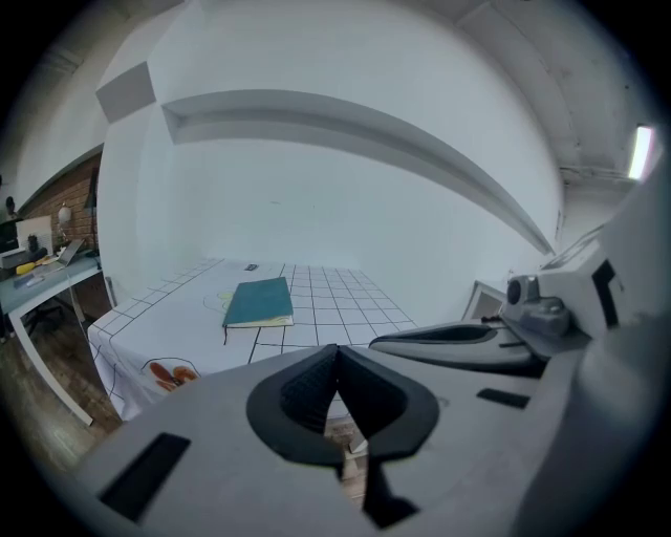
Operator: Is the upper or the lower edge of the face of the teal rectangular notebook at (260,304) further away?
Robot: upper
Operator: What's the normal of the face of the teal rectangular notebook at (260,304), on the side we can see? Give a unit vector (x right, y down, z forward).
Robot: (-0.01, -0.93, -0.36)
